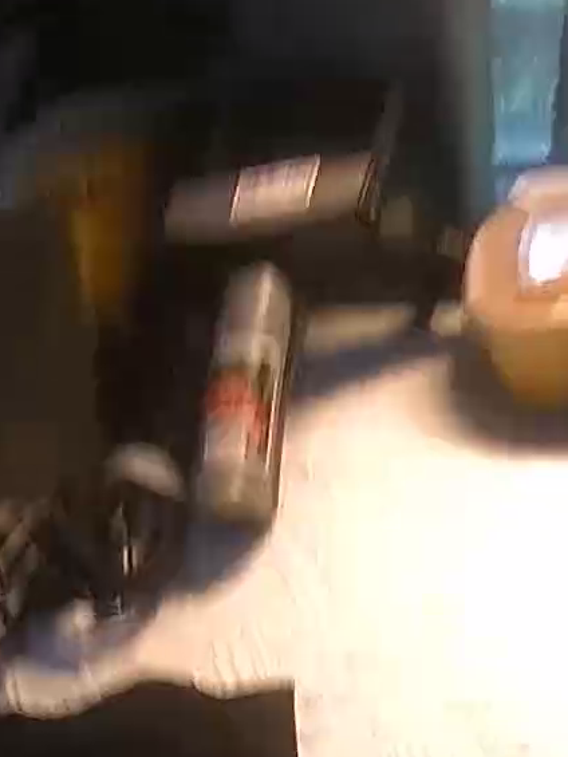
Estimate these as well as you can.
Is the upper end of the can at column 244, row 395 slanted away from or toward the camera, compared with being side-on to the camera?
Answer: Away.
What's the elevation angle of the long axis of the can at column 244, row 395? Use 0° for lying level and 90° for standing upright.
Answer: 37°.
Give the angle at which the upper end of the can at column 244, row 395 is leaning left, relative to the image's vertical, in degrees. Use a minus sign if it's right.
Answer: -5
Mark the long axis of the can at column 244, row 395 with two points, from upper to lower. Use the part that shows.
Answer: column 262, row 263 and column 238, row 528
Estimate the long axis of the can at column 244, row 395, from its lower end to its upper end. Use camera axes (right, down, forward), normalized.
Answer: [0.02, -0.88, 0.47]
